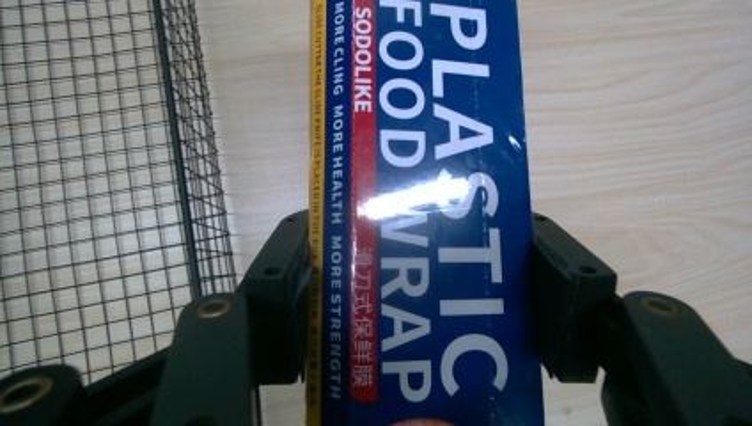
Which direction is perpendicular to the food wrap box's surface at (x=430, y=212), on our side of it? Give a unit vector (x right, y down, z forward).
(0.15, -0.18, -0.97)
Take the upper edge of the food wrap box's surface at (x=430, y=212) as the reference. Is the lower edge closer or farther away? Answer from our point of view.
closer
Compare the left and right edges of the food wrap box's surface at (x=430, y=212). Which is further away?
the right edge
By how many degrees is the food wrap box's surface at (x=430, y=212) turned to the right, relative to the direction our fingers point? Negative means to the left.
10
